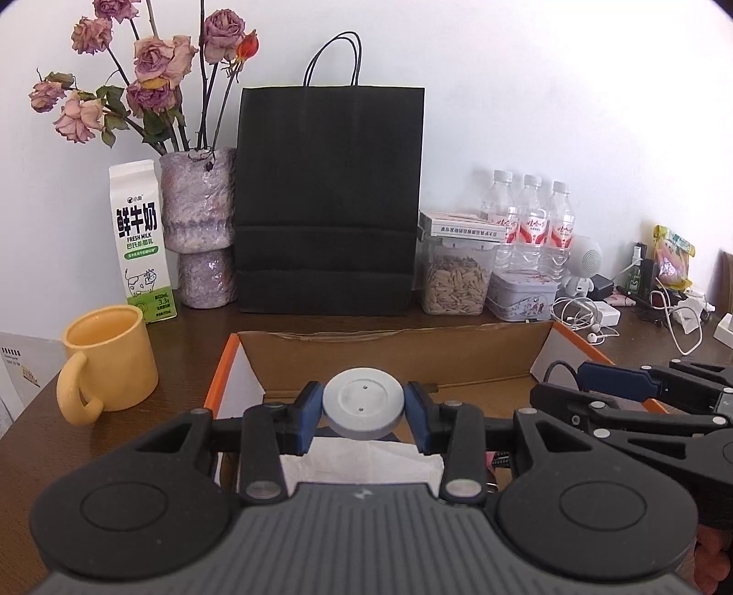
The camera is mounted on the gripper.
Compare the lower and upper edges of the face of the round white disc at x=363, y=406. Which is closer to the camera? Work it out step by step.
Normal (right, down, forward): (0.02, -0.74, -0.67)
Result: the lower edge
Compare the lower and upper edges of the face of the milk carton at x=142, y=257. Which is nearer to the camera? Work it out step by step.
Normal (right, down, forward): (0.66, 0.29, -0.69)
Result: the upper edge
